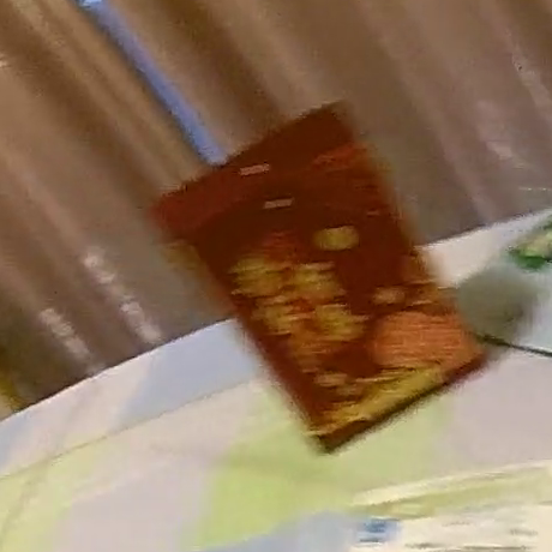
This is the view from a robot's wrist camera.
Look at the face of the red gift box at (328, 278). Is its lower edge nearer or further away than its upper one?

Further away.

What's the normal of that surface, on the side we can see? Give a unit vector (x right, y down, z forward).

(0.14, 0.28, -0.95)

